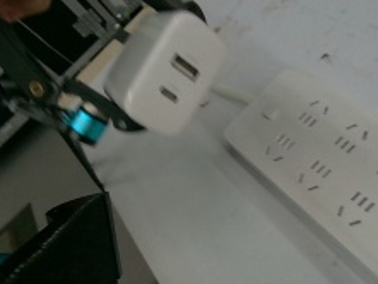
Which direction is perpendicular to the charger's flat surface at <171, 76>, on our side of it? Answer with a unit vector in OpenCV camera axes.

[0.32, 0.20, -0.93]

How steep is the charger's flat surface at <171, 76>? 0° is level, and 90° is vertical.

72°

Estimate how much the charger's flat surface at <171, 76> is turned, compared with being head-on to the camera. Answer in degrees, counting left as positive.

-16

